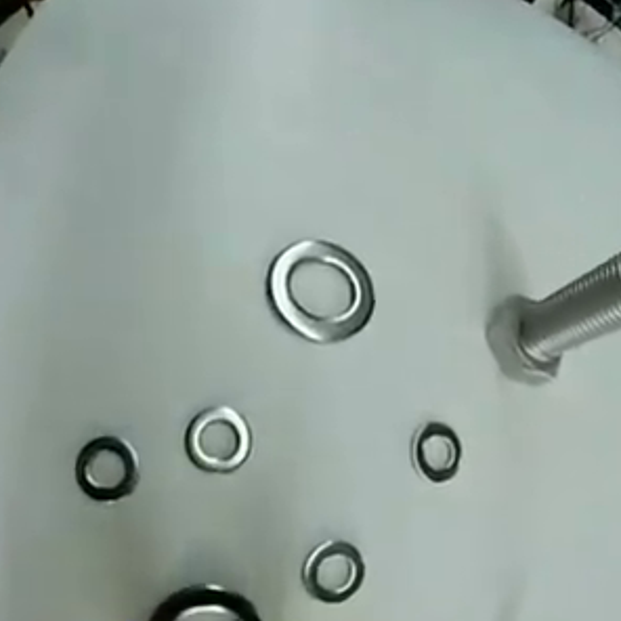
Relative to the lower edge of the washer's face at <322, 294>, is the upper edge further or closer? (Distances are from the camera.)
Further
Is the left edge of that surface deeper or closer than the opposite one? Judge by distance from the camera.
Closer
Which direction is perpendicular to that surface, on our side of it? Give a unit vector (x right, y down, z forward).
x=0.24, y=-0.39, z=-0.89
